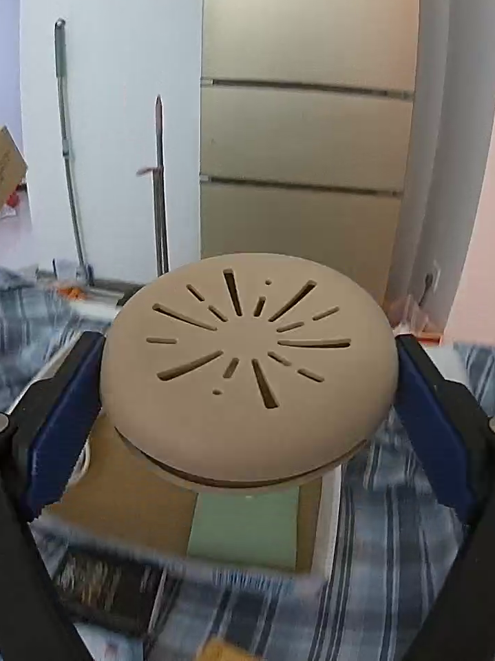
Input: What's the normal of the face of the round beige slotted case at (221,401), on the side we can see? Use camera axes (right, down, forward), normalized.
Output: x=-0.03, y=-0.70, z=-0.71
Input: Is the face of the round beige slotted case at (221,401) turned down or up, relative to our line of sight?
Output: Up.
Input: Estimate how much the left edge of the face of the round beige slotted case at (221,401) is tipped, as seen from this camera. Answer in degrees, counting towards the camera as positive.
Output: -5
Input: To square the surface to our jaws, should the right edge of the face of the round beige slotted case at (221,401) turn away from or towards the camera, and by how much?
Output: Turn it away from the camera by 2 degrees.
